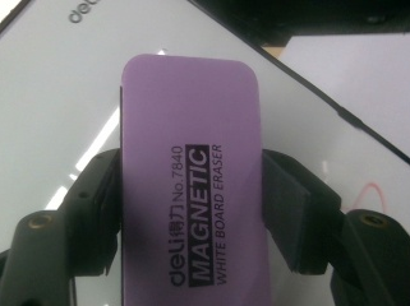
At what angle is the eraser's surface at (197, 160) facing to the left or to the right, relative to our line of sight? right by 13 deg
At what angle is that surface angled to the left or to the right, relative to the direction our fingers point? right by 7 deg
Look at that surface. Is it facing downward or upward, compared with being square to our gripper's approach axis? up
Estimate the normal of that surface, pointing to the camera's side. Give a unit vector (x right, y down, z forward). [0.25, -0.11, -0.96]
